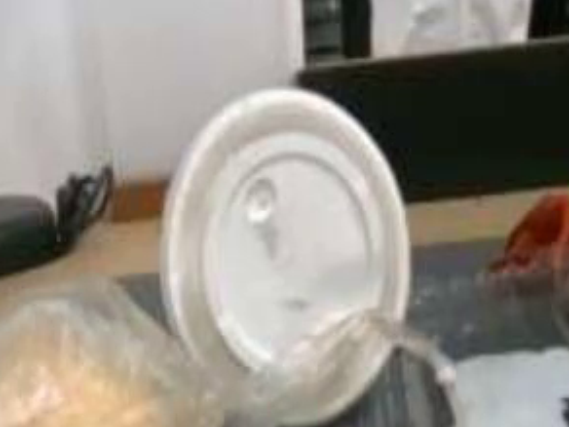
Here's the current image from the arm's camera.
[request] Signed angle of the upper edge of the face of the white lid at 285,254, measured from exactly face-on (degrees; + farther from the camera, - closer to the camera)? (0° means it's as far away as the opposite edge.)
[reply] 8
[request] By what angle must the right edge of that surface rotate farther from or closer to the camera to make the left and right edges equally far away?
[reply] Turn it 11 degrees closer to the camera.
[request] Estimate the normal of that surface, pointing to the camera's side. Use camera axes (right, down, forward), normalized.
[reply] [0.18, -0.16, -0.97]
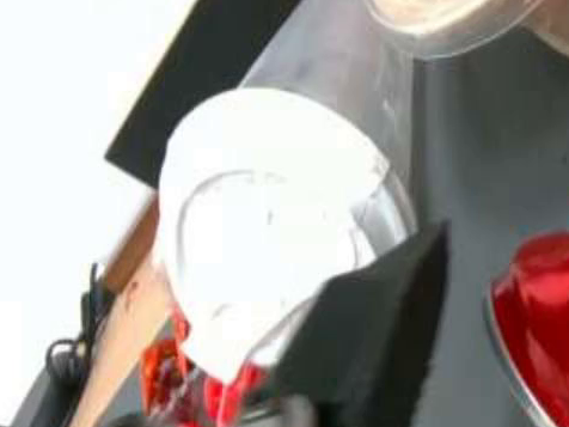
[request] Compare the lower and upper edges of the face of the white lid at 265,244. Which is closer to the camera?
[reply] Upper.
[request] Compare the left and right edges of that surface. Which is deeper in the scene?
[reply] Left.
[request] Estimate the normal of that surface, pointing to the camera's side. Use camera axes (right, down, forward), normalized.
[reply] [-0.32, 0.53, -0.78]
